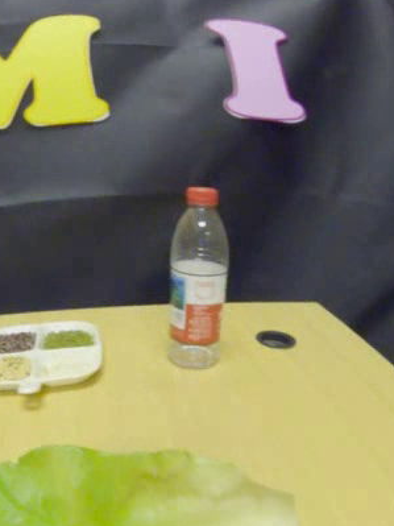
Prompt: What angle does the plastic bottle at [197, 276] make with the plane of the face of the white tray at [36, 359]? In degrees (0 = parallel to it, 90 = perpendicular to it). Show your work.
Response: Ends: upper [203, 187]; lower [188, 367]
Axis, lower to upper (right, down, forward): x=0.08, y=-0.99, z=-0.14
Other normal: x=0.06, y=-0.96, z=-0.28
Result: 82°.

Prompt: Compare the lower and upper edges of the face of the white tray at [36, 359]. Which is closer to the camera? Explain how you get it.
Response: Normal (right, down, forward): x=0.06, y=-0.96, z=-0.28
Result: The lower edge.

